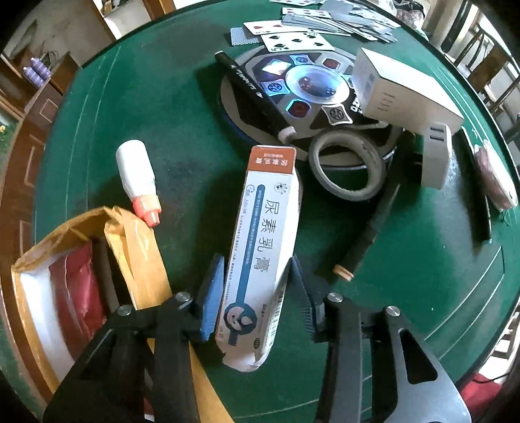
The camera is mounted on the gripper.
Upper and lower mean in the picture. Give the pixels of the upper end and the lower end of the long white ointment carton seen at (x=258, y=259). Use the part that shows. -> (x=277, y=145) and (x=237, y=371)
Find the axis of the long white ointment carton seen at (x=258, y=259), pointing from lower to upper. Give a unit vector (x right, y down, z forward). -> [0.17, -0.96, 0.24]
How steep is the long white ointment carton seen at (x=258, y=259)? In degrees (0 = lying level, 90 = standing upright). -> 1°.
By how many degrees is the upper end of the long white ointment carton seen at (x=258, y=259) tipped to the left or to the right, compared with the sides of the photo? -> To the right by 10°.
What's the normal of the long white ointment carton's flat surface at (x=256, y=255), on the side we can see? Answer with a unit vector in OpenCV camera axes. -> [-0.22, -0.27, -0.94]
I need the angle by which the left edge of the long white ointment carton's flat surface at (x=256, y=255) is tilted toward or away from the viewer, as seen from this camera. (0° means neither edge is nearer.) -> Away from the viewer by 14°.
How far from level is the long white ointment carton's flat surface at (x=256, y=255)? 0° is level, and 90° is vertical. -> 10°.
